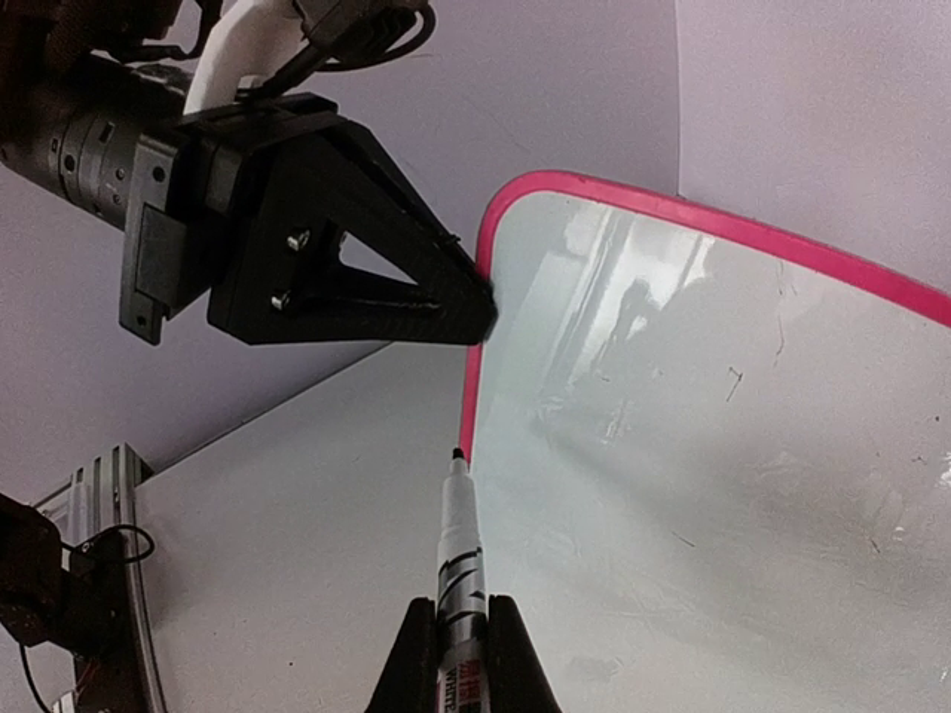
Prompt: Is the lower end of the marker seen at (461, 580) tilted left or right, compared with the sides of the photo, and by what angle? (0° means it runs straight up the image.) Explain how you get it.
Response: Ends: lower (462, 712); upper (460, 449)
Result: 0°

